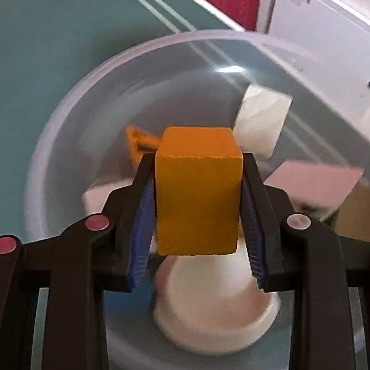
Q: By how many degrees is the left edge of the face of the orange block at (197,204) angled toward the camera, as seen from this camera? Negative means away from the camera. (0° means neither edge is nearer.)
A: 0
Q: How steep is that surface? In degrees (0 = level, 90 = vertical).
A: 51°.
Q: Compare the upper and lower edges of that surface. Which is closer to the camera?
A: The upper edge.
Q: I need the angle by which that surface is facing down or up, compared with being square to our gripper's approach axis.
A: Up by 8°.
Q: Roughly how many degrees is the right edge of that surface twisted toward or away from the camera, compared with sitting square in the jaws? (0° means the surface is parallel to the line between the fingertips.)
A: 0°.
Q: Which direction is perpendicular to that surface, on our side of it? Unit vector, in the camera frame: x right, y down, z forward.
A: [-0.04, 0.45, -0.89]
